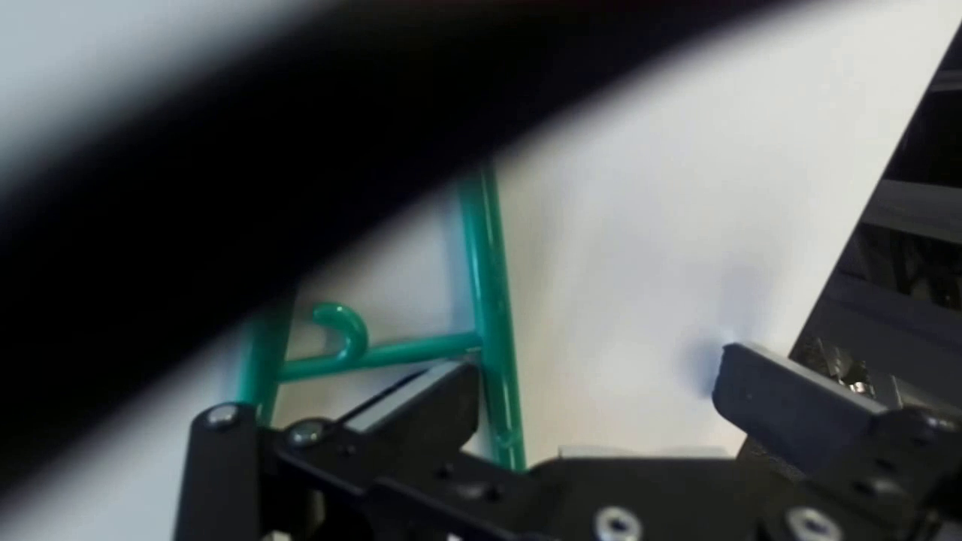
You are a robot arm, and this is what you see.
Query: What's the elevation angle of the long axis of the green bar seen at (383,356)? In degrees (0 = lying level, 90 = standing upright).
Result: 0 degrees.
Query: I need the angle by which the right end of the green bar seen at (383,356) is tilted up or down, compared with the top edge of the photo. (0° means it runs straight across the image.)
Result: 10 degrees up.
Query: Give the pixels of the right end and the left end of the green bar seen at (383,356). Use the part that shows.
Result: (480,340) and (278,374)
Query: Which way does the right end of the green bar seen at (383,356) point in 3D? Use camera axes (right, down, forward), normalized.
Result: x=0.98, y=-0.15, z=0.10
